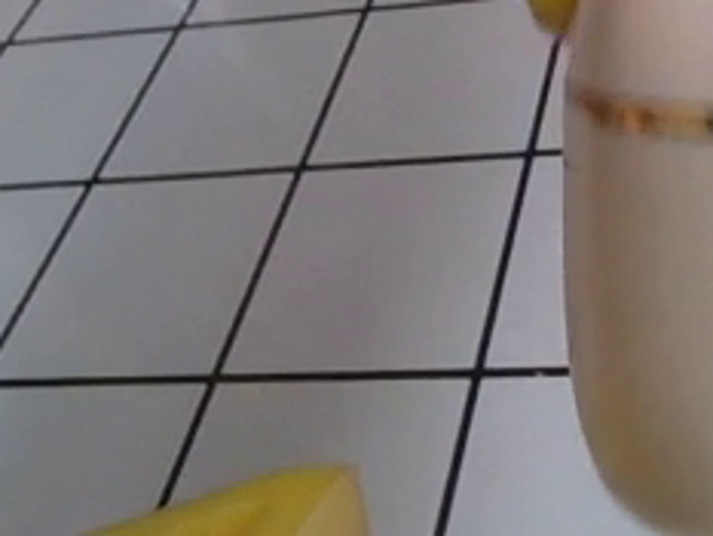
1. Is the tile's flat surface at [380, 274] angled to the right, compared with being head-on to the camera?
no
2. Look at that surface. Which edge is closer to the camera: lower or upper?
lower
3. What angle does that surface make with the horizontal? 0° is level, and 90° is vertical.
0°
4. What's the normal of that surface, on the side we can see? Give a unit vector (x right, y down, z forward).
x=-0.38, y=-0.61, z=-0.70
